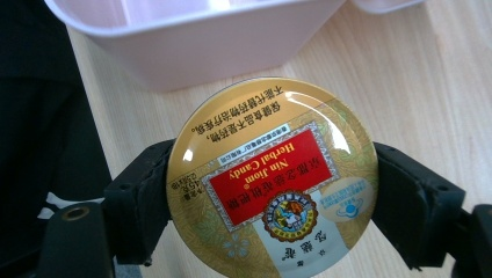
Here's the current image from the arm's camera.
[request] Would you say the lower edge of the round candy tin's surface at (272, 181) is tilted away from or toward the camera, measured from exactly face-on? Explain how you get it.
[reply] Normal (right, down, forward): x=0.04, y=0.08, z=-1.00
Result: Away.
